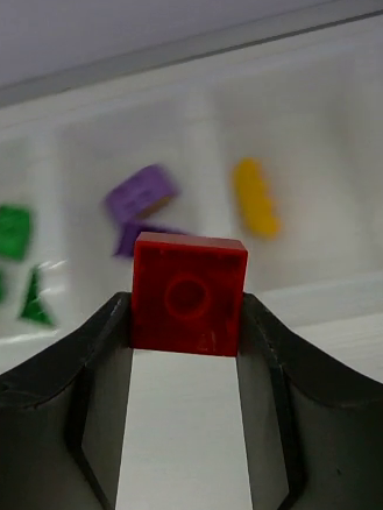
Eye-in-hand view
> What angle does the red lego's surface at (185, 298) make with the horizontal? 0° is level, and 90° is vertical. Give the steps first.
Normal (right, down, forward): x=0.01, y=0.21, z=-0.98
Up: x=-0.20, y=-0.18, z=-0.96
Result: 26 degrees
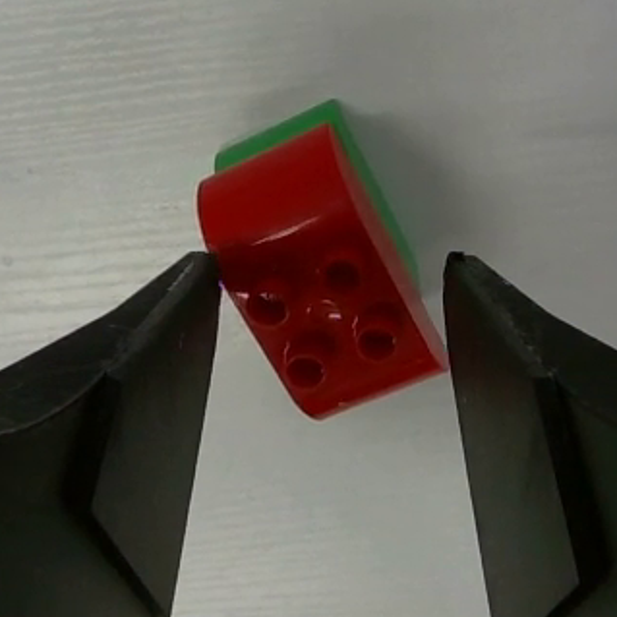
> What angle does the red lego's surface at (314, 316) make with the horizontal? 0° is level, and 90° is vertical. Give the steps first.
Normal (right, down, forward): x=-0.05, y=0.53, z=-0.85
Up: x=-0.07, y=0.50, z=-0.86
Result: 2 degrees
